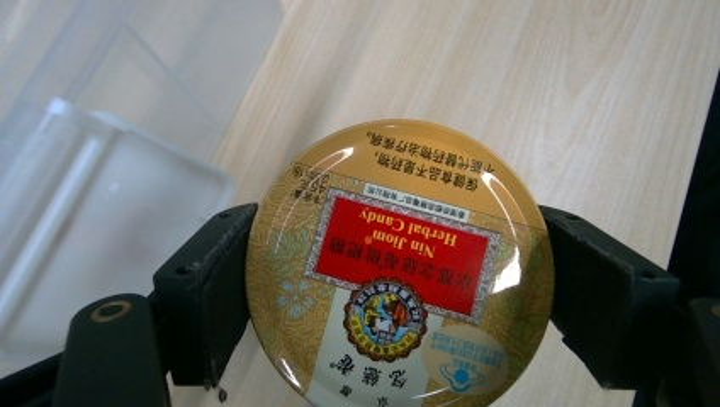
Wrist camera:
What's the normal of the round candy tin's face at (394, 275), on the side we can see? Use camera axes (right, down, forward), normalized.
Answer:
x=-0.02, y=-0.07, z=-1.00
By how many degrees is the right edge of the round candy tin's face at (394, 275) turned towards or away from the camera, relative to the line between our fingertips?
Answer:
1 degree towards
